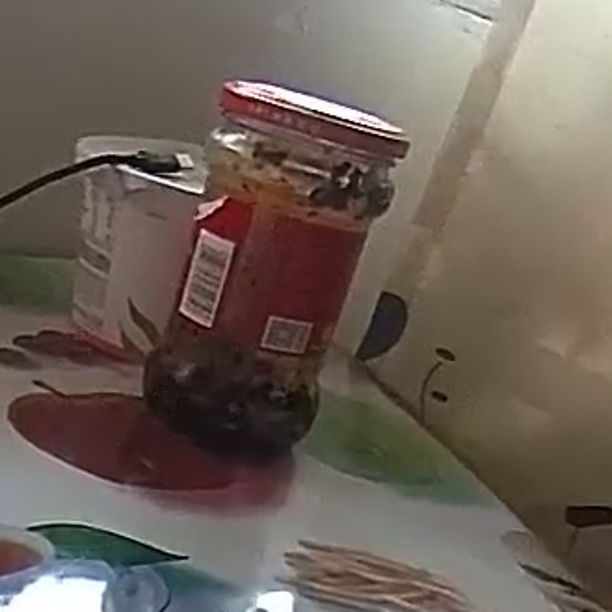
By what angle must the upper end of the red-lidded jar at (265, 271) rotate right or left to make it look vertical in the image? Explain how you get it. Ends: upper (322, 98); lower (209, 448)
Result: turn it left by 18°
